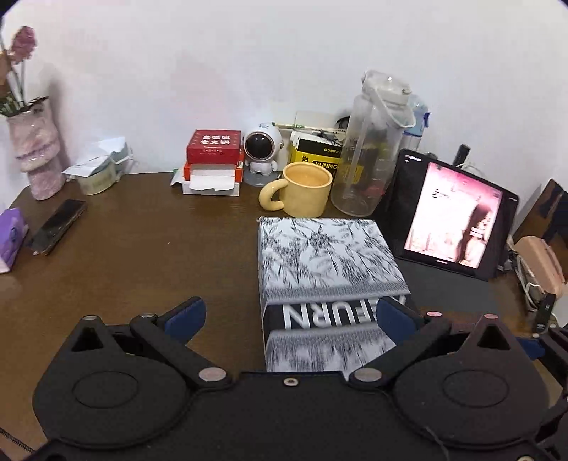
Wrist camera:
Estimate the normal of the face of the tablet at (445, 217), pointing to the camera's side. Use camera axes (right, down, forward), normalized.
(-0.17, 0.28, -0.94)
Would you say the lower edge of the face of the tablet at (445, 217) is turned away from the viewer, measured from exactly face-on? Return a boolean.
true
